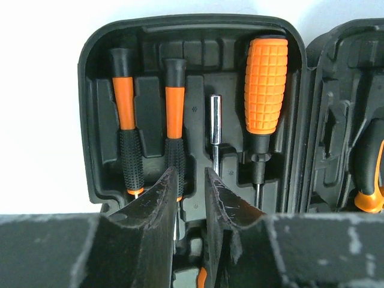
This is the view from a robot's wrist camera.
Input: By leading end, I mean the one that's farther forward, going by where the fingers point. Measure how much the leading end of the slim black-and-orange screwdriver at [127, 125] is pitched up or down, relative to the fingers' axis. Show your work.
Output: Ends: upper [119, 48]; lower [136, 197]
Axis, lower to upper (right, down, forward): [-0.03, -0.95, -0.31]
Fingers: [0.00, -0.77, 0.64]
Result: up by 58 degrees
